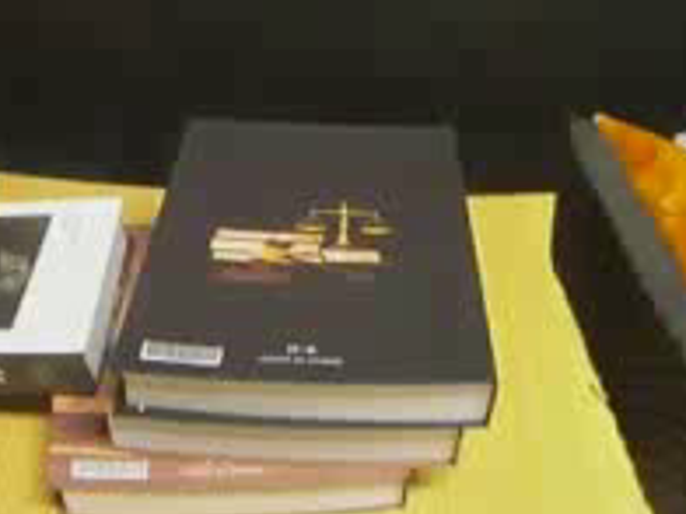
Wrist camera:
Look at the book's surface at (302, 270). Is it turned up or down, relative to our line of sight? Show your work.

Normal (right, down, forward): (0.03, -0.79, -0.61)
Result: Up

